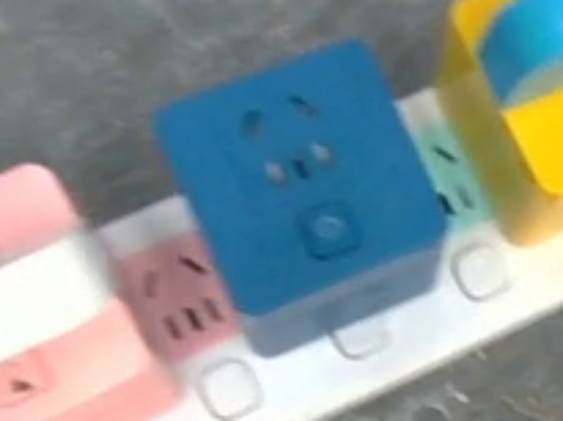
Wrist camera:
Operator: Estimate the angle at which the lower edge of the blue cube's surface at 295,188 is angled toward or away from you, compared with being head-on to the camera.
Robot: Toward by 18 degrees
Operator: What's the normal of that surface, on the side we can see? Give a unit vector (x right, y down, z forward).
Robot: (-0.05, -0.30, -0.95)
